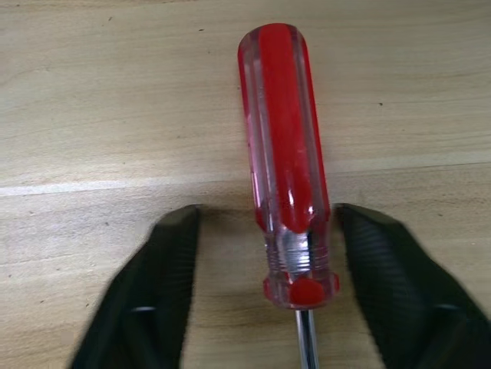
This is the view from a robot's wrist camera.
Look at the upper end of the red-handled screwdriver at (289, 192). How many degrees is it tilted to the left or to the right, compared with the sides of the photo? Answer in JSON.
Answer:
{"direction": "left", "degrees": 8}
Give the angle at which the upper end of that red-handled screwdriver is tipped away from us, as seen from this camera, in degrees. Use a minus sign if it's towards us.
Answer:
1
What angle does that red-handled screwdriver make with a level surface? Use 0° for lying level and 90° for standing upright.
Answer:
3 degrees
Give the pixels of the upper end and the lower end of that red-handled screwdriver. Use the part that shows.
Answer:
(266, 25) and (312, 368)
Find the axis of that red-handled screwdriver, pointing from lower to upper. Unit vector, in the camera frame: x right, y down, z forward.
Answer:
(-0.13, -0.99, 0.05)
